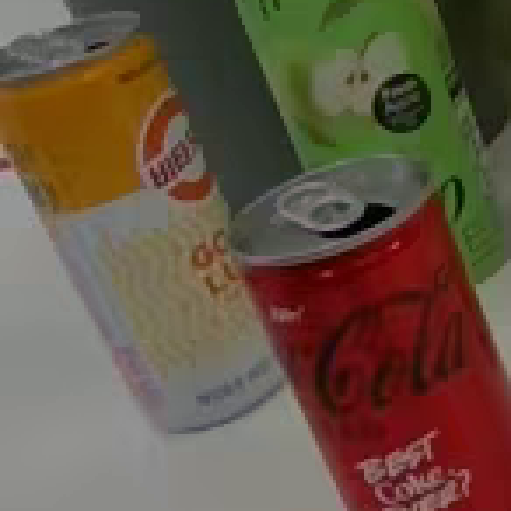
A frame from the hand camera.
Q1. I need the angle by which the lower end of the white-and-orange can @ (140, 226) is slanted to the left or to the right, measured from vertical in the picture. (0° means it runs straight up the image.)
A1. 18° to the right

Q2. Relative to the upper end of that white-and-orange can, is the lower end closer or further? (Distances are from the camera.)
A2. further

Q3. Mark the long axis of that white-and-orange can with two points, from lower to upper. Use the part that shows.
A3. (205, 427) and (74, 20)

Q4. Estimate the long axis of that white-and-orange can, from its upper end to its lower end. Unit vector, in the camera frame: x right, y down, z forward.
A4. x=0.25, y=0.90, z=0.35

